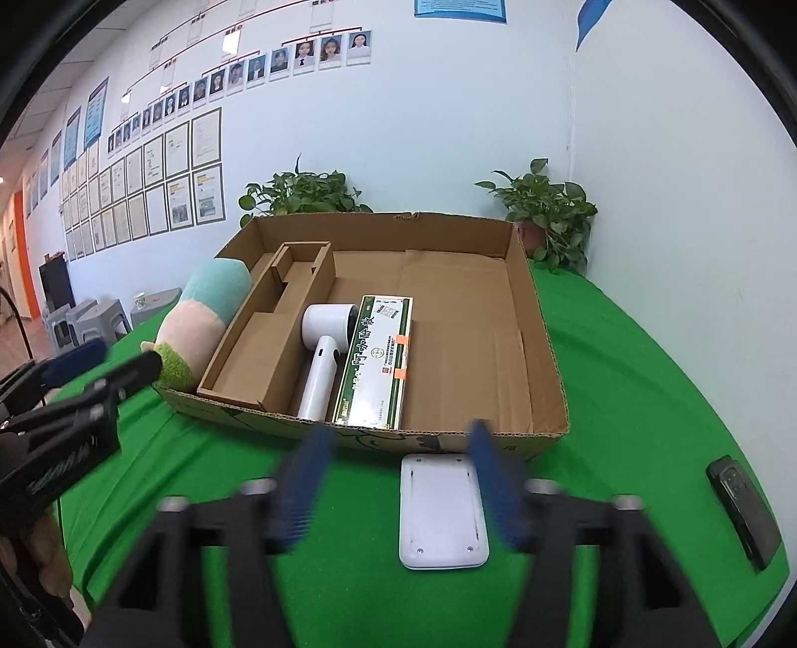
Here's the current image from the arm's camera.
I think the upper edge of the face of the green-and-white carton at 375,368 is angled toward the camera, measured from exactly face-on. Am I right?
Nope.

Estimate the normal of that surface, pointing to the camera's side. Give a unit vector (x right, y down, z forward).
(0.01, -0.66, -0.75)

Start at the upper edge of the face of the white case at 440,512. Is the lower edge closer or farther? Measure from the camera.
Closer.

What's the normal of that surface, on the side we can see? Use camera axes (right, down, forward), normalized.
(0.01, -0.89, -0.46)

